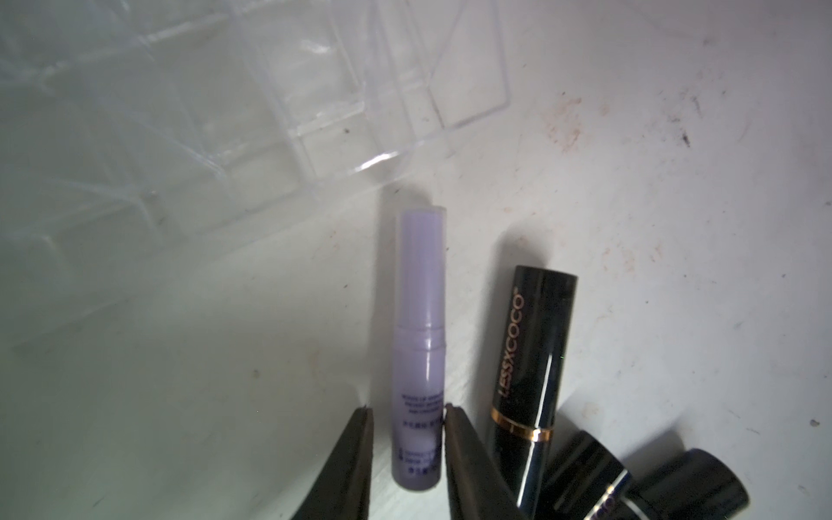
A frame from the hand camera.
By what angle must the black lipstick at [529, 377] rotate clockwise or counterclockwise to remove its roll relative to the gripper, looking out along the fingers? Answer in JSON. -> {"turn": "counterclockwise", "degrees": 11}
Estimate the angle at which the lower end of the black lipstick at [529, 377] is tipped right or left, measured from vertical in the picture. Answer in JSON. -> {"direction": "left", "degrees": 9}
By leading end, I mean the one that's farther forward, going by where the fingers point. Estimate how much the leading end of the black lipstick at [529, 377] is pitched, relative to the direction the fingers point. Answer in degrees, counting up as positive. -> 64
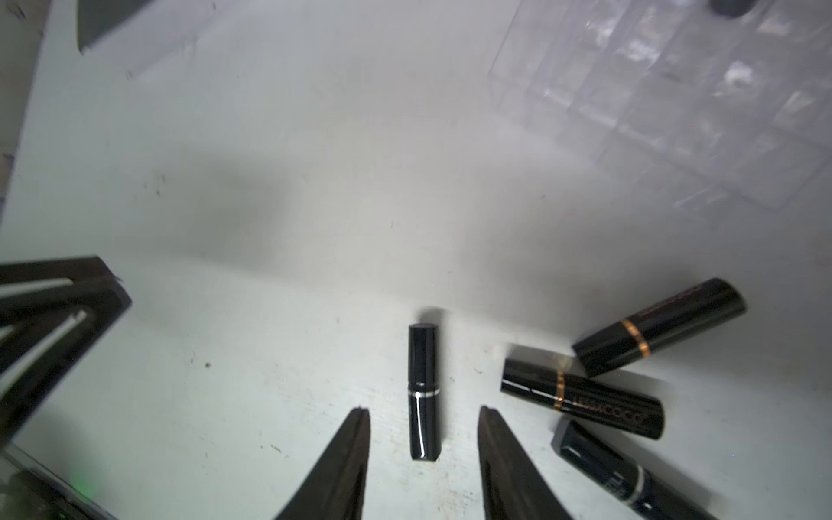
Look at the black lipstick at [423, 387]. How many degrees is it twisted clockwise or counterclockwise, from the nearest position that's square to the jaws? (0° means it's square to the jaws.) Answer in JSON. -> {"direction": "counterclockwise", "degrees": 1}
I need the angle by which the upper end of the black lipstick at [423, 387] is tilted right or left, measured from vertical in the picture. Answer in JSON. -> {"direction": "left", "degrees": 1}
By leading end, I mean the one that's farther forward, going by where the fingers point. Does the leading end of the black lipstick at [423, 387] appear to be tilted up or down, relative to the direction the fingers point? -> up
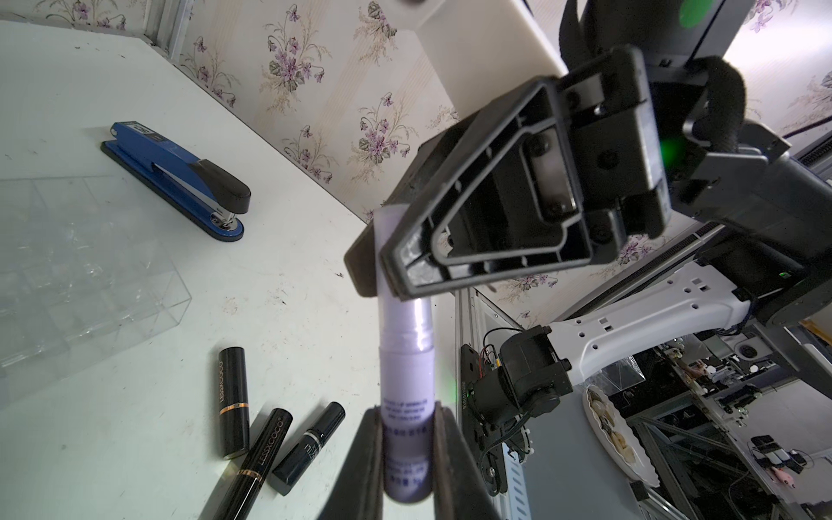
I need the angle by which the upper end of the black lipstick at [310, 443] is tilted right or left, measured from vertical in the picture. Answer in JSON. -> {"direction": "right", "degrees": 39}
